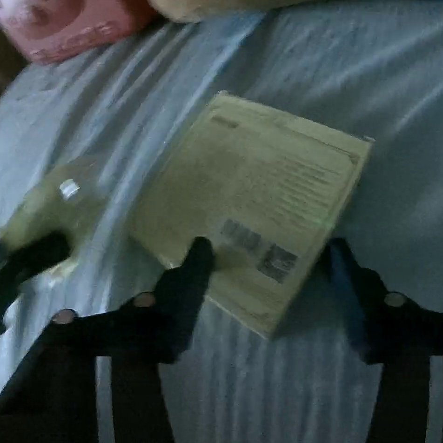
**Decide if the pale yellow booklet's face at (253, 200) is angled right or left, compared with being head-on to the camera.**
Left

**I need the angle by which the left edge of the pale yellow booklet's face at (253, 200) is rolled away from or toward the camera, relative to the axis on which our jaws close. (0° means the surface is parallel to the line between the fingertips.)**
Away from the camera by 17°

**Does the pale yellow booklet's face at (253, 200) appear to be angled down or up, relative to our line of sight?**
Up

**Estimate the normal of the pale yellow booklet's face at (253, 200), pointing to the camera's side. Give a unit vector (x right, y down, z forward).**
[-0.44, -0.24, -0.87]

